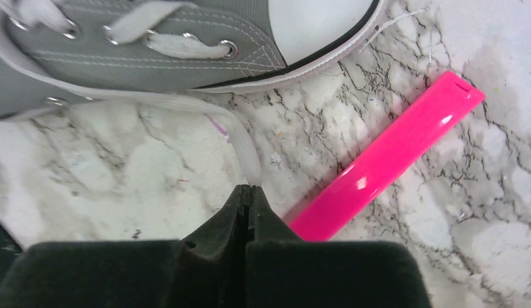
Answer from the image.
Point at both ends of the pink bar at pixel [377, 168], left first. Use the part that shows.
[302, 240] and [466, 82]

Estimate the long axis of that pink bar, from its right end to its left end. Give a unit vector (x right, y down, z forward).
[-0.65, 0.73, 0.23]

